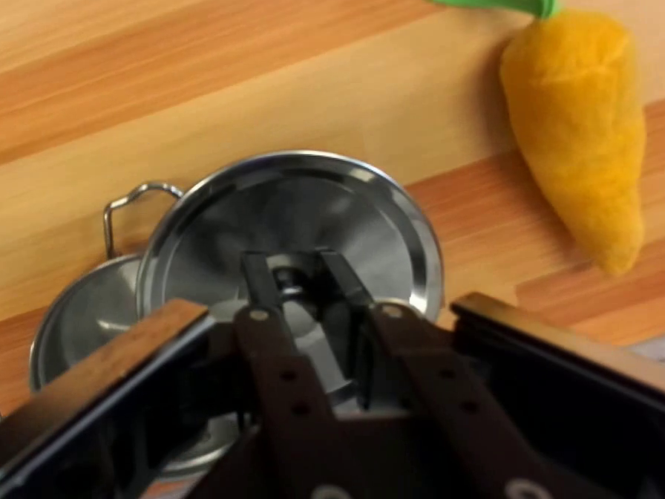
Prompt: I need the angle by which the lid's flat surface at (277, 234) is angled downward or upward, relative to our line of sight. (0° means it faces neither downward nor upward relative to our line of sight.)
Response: 16 deg down

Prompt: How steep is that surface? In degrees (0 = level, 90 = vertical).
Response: 4 deg

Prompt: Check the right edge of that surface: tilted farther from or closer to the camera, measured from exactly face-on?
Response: Farther

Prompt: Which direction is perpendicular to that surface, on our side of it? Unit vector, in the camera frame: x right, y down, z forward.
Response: (0.23, 0.30, -0.93)

